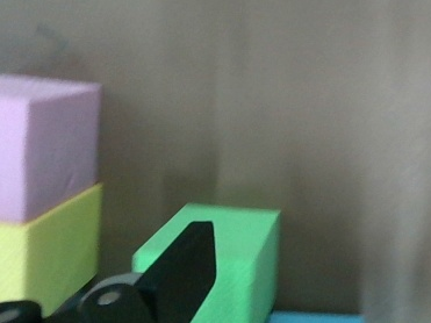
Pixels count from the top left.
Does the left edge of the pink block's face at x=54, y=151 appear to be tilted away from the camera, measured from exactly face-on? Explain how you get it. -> Normal (right, down, forward): [0.95, 0.13, -0.29]
Result: No
